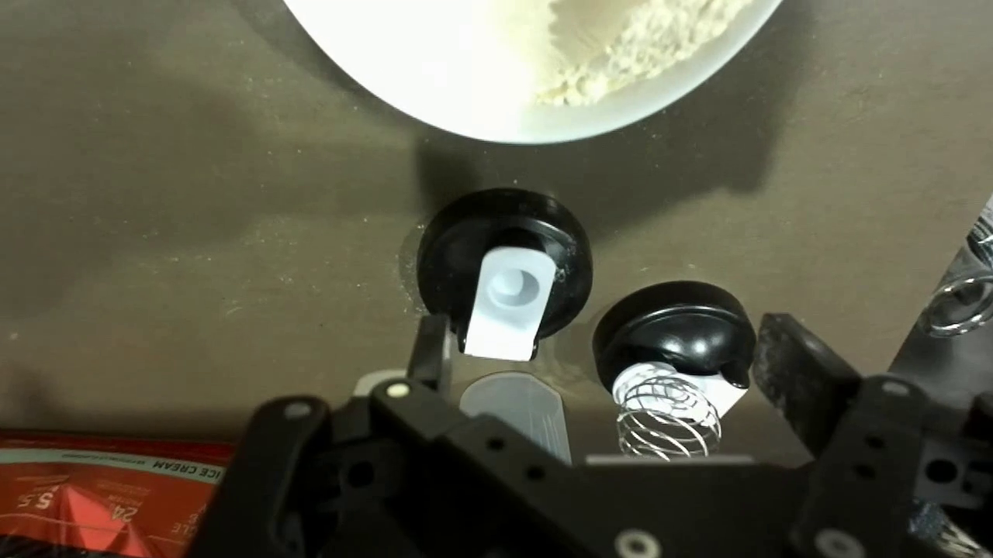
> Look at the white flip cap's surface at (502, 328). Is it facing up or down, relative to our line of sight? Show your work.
Normal (right, down, forward): [0.01, 0.62, -0.78]
Result: Down
